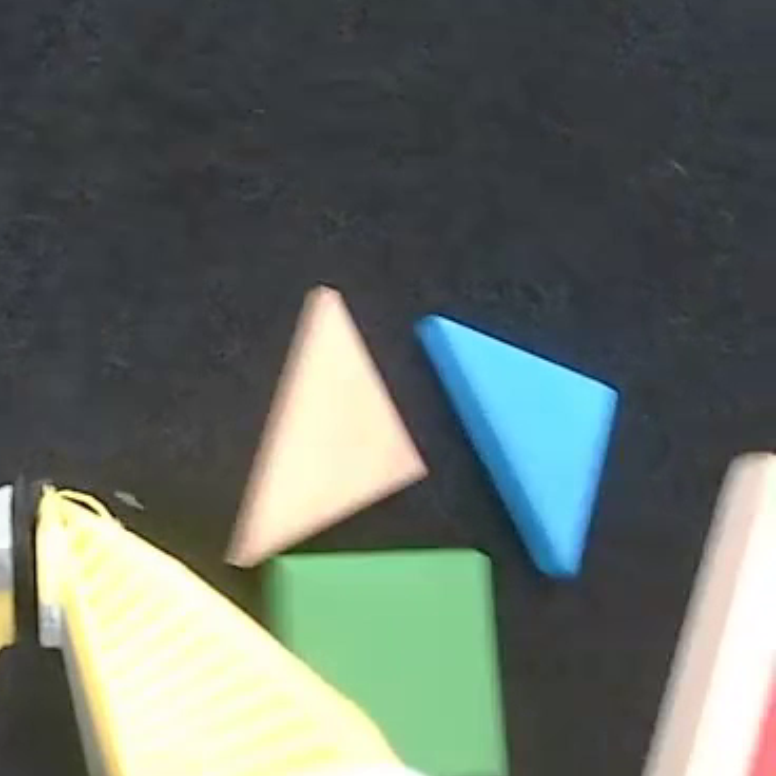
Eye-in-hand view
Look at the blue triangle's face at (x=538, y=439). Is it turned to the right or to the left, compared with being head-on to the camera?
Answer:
right
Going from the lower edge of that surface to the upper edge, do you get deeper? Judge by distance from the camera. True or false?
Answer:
true
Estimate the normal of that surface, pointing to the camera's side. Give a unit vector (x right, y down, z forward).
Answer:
x=0.39, y=-0.18, z=-0.90
